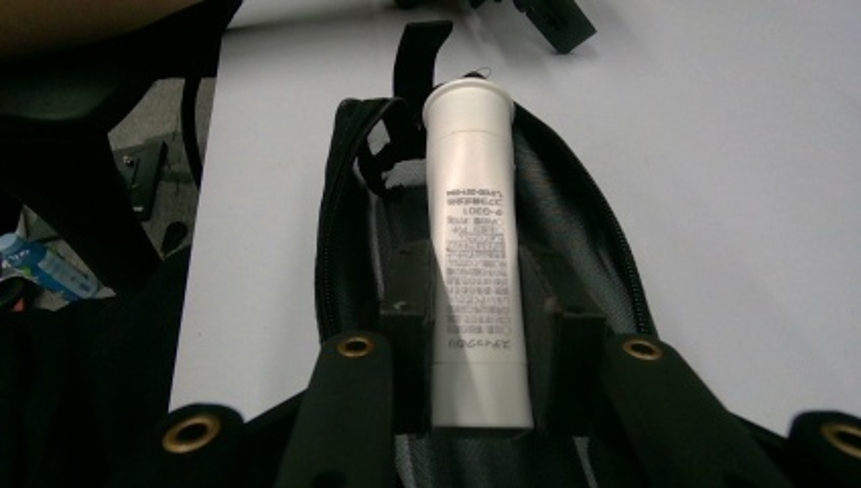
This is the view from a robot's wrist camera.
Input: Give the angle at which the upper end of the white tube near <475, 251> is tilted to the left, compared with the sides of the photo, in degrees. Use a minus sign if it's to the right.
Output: 4
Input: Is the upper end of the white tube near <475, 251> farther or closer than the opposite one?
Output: farther
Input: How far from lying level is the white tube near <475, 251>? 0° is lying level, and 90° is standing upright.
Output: 8°
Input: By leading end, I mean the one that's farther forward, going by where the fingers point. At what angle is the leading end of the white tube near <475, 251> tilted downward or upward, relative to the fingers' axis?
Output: upward by 45°
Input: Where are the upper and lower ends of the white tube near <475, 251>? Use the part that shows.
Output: <463, 78> and <486, 428>
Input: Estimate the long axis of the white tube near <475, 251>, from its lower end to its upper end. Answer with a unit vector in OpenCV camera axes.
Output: x=-0.01, y=-0.89, z=0.46
